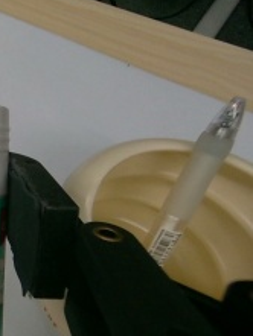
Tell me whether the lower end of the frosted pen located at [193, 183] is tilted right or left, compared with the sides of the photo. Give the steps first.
Ends: lower [150, 260]; upper [241, 98]
Result: Left.
